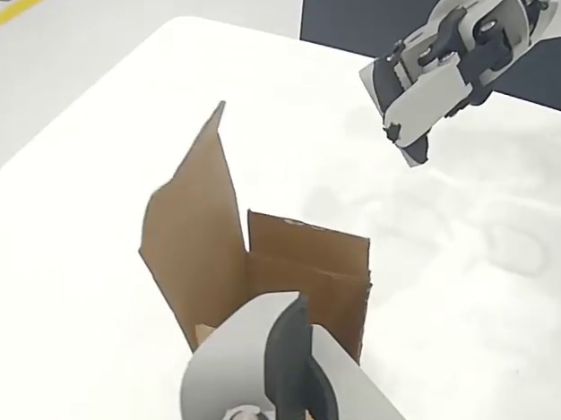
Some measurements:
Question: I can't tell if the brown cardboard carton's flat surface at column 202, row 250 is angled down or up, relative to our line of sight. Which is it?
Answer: Down.

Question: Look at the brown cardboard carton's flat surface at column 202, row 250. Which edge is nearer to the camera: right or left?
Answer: Left.

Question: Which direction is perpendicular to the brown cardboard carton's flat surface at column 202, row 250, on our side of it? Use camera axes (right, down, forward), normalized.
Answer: (0.95, 0.14, -0.27)

